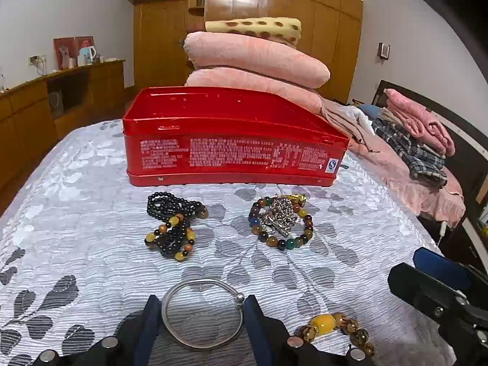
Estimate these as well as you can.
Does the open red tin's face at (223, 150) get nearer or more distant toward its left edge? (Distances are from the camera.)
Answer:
Nearer.
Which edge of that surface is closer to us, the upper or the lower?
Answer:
Upper.
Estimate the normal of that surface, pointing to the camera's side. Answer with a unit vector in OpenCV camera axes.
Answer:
(0.29, 0.53, -0.80)
